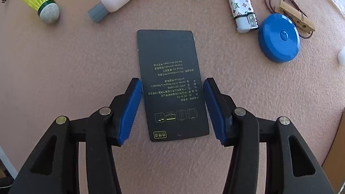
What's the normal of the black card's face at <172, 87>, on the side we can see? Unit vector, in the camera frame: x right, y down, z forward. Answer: (-0.01, 0.05, -1.00)
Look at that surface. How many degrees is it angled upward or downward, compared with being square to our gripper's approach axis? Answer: Up by 33 deg.
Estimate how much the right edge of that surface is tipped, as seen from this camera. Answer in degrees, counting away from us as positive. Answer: -1
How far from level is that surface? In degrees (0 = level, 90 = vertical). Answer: 0 deg.
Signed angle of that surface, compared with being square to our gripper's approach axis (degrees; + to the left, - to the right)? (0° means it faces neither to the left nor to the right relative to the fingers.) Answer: 1
